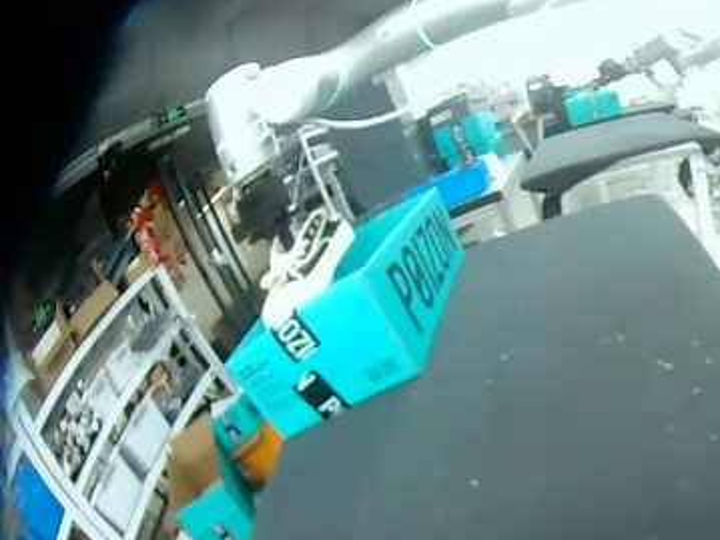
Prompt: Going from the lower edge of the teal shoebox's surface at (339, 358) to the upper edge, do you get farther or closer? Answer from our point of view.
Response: closer

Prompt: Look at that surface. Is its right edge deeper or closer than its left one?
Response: closer

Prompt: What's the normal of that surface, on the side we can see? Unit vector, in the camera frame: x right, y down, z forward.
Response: [-0.32, 0.39, -0.86]

